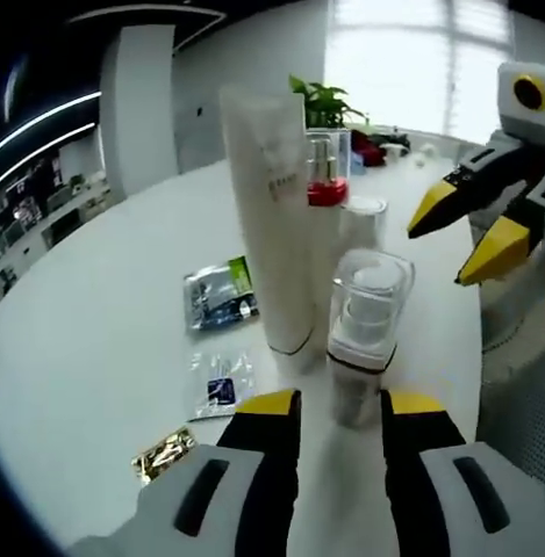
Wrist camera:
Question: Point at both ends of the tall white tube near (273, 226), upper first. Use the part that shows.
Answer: (267, 82) and (294, 370)

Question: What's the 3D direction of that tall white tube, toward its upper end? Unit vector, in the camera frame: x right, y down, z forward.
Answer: x=-0.12, y=-0.84, z=-0.53

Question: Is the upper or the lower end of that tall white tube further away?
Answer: lower

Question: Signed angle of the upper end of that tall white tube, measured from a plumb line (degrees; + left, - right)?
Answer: 0

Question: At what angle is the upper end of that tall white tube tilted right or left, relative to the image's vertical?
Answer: 5 deg left

